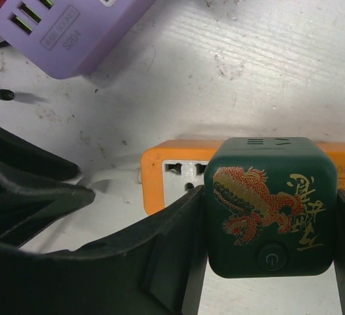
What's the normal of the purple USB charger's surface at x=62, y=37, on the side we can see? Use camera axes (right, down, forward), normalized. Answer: [-0.25, 0.37, -0.89]
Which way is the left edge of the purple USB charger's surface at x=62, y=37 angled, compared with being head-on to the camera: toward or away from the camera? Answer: away
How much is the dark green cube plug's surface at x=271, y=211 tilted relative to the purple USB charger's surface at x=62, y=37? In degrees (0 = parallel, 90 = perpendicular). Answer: 12°
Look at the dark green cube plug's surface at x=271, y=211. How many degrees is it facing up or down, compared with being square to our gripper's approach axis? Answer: 40° up
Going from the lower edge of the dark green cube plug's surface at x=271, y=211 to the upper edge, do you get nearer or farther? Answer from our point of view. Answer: nearer
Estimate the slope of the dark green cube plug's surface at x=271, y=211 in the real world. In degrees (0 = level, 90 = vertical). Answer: 8°
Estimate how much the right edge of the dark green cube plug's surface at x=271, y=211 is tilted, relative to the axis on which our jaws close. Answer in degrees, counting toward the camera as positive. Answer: -2
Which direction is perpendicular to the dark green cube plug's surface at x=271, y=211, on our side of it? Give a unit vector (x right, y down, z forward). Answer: [-0.30, 0.17, -0.94]
